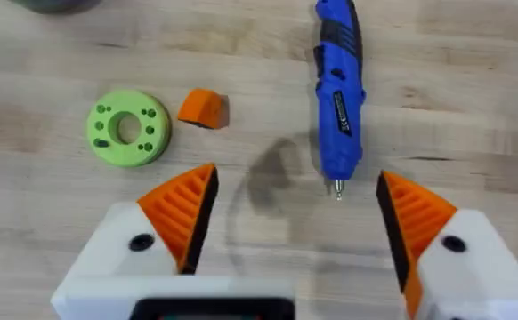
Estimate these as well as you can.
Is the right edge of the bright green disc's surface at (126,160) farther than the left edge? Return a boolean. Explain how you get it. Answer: Normal (right, down, forward): x=-0.10, y=0.01, z=-1.00
Result: false
